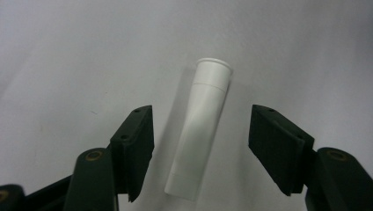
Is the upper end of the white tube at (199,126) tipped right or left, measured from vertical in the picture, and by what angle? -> right by 16 degrees
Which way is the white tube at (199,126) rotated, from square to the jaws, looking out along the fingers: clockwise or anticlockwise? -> clockwise
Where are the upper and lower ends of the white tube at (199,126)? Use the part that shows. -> (218,59) and (178,197)
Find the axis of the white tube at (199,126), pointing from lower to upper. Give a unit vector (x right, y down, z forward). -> (0.29, -0.94, 0.19)
